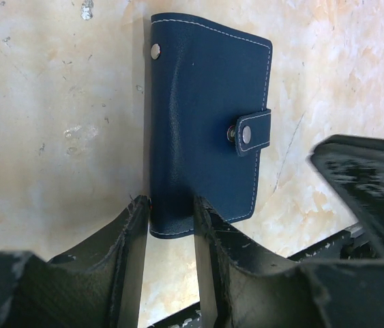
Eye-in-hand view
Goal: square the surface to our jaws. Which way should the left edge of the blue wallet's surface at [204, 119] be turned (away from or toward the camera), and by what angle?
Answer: turn it away from the camera by 33°
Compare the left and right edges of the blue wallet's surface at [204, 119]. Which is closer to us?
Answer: the left edge
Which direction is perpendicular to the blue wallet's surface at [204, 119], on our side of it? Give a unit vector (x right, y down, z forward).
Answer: x=0.61, y=0.19, z=-0.77
